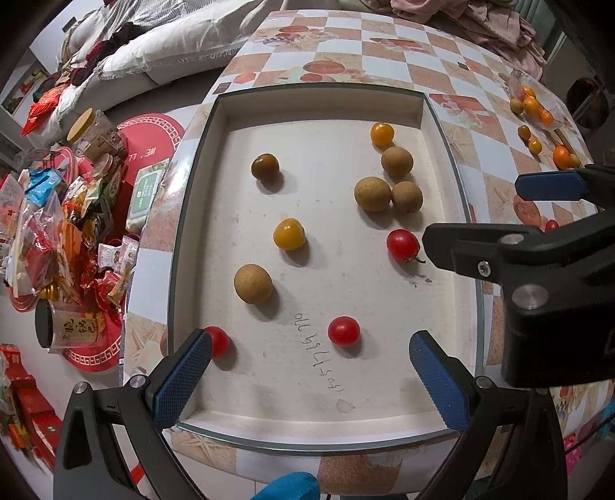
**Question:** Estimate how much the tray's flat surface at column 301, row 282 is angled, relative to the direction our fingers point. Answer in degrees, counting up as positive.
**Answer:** 29

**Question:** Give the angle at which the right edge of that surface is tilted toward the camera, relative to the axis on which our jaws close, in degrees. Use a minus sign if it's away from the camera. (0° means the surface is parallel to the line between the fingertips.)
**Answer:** 4

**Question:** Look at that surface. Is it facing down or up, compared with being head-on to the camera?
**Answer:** Up.

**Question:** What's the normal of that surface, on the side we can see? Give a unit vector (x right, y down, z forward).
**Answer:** (-0.06, -0.28, -0.96)

